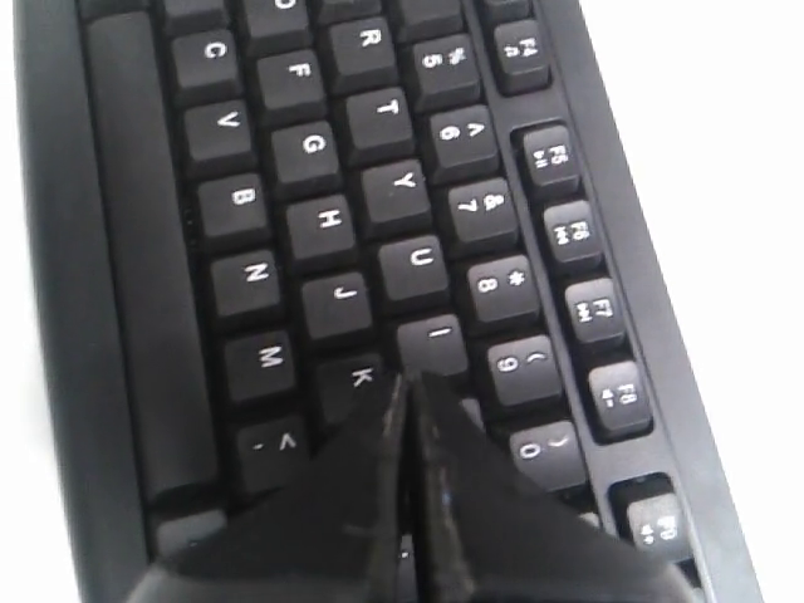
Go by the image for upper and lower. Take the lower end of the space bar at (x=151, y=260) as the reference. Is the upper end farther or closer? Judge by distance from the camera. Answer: Farther.
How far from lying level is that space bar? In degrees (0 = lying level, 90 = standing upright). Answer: 0 degrees.
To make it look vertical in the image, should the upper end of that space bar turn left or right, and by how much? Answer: Turn it 8 degrees right.
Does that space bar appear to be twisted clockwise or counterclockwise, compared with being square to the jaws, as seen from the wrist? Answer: Counterclockwise.
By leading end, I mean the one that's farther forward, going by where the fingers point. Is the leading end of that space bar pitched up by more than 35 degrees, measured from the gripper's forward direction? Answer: Yes.
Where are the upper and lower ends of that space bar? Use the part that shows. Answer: (x=115, y=12) and (x=183, y=494)
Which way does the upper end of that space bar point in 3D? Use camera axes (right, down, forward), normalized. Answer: x=-0.21, y=-0.97, z=0.14
